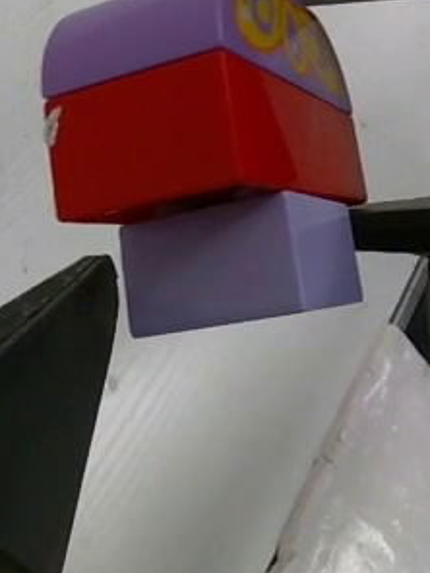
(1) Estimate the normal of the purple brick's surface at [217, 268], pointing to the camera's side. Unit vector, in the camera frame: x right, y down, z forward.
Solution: [-0.43, 0.10, -0.90]
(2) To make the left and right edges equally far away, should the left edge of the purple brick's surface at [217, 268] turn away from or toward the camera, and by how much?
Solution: Turn it 26° toward the camera.
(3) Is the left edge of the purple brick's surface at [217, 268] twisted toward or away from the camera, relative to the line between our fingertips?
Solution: Away.
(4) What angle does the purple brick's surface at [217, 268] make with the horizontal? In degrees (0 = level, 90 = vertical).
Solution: 64°.
